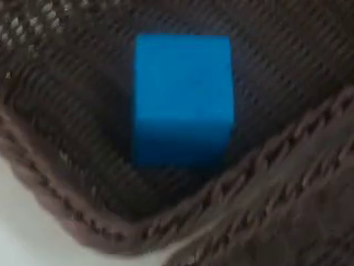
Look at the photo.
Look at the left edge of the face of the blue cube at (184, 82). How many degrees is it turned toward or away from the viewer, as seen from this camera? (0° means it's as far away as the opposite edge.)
Toward the viewer by 7 degrees
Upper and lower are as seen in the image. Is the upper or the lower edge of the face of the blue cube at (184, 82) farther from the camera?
The upper edge
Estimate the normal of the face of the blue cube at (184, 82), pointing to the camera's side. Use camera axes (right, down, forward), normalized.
[0.09, -0.52, -0.85]
